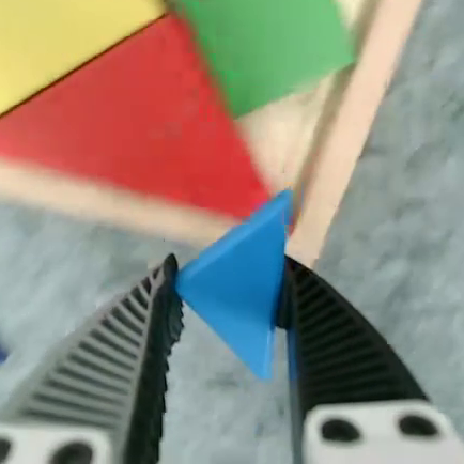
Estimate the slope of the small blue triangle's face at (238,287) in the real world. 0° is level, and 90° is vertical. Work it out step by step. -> Normal (right, down, forward): x=0.05, y=0.42, z=-0.91
Up: x=-0.06, y=0.42, z=-0.91
Result: 6°
